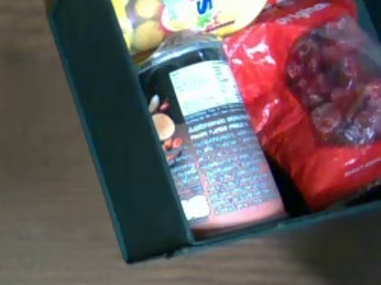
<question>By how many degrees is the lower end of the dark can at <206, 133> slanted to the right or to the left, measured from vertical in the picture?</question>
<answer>17 degrees to the right</answer>
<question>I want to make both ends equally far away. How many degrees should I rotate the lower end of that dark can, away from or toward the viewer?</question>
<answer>turn it 10 degrees away from the viewer</answer>
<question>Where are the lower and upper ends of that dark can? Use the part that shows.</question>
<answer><235, 228> and <177, 38></answer>
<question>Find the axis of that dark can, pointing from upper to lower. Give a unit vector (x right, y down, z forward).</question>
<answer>x=0.29, y=0.94, z=-0.16</answer>
